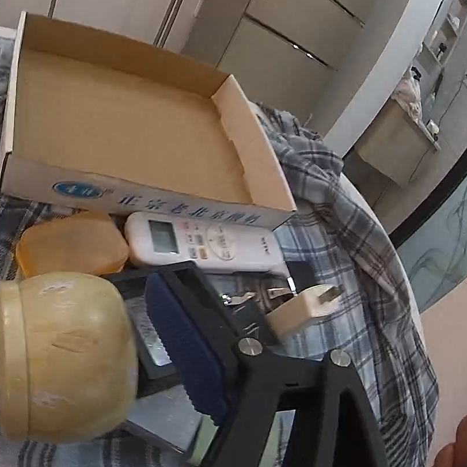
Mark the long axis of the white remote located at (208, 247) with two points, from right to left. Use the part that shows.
(292, 258) and (123, 233)

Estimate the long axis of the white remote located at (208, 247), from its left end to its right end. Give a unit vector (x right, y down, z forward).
(0.75, 0.13, 0.65)

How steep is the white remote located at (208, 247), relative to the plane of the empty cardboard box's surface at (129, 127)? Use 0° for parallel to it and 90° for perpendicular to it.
1°

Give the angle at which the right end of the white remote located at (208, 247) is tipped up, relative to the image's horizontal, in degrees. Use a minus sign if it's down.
-8

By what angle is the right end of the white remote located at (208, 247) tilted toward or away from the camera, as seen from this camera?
away by 39°

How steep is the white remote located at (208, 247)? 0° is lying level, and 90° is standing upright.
1°

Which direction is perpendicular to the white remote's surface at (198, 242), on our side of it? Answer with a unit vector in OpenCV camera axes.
(0.61, -0.51, -0.61)

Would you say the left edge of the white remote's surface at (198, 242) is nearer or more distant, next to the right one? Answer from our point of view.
nearer

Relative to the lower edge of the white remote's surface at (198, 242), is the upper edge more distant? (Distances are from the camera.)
yes

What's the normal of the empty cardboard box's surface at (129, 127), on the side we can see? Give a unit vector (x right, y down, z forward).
(0.63, -0.48, -0.61)

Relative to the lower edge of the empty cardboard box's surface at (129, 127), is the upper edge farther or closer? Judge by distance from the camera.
farther

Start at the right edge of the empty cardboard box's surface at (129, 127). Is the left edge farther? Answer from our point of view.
no

